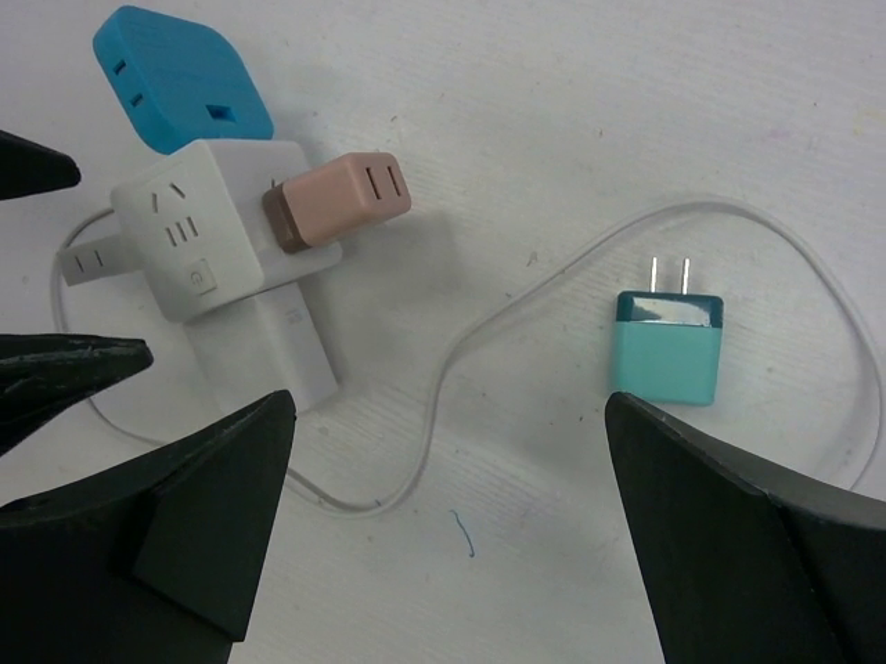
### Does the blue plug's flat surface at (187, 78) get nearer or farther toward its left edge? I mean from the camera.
Nearer.

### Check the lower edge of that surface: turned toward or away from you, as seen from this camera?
Toward.

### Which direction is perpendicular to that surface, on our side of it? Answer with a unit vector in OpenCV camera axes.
x=0.82, y=-0.33, z=-0.47

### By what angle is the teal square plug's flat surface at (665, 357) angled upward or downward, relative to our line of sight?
4° down.

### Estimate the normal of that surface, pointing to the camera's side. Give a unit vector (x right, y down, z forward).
x=-0.29, y=0.02, z=-0.96

